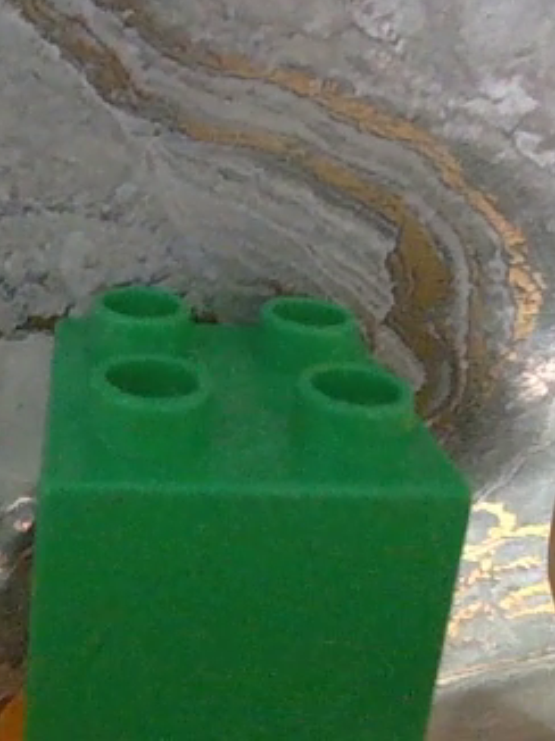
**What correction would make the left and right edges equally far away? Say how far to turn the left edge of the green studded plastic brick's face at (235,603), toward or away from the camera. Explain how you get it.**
Normal (right, down, forward): x=0.14, y=0.47, z=-0.87
Result: turn it away from the camera by 7°

